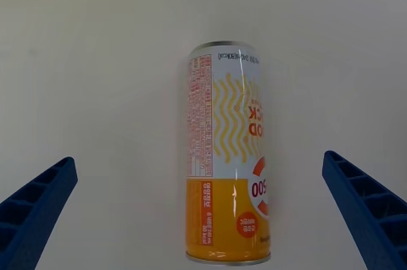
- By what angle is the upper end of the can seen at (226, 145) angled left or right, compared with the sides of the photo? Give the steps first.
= Ends: upper (221, 41); lower (232, 263)
Result: 3 degrees left.
